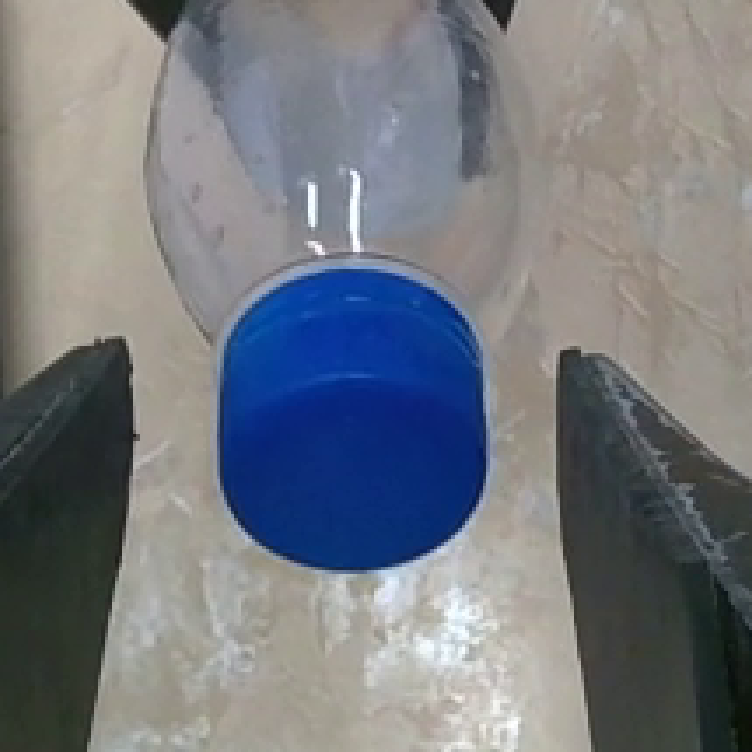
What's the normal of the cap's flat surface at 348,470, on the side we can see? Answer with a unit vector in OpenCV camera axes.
x=0.02, y=0.54, z=-0.84

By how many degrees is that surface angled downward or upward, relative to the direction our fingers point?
Up by 24°

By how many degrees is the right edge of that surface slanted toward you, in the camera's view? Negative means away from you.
0

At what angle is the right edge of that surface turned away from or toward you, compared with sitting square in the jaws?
Away by 2°

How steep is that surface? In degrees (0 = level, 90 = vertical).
52°

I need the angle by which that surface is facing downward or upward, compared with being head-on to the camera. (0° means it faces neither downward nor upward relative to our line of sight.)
Down by 36°

